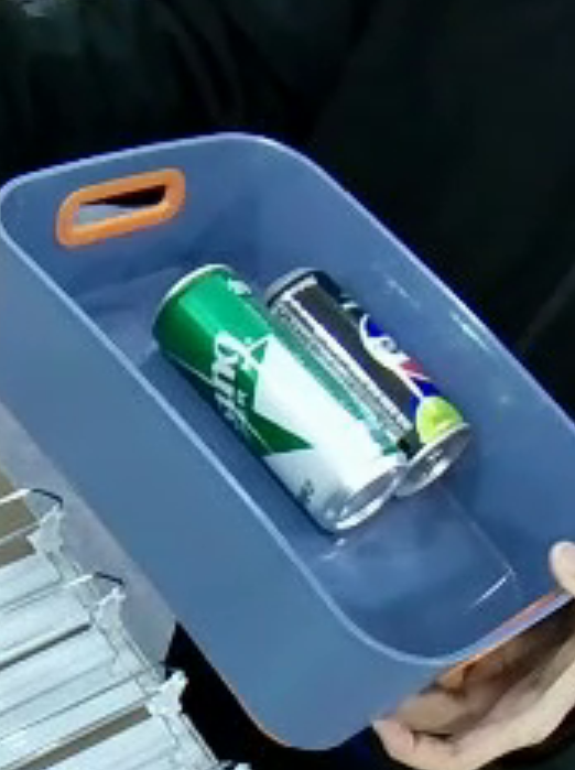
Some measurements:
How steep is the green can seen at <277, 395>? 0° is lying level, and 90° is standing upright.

4 degrees

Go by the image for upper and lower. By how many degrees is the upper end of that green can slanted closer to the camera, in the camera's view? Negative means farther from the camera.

-17

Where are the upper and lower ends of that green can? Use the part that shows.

<171, 287> and <378, 508>

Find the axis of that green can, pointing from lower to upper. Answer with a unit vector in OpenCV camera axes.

[-0.66, -0.70, 0.29]

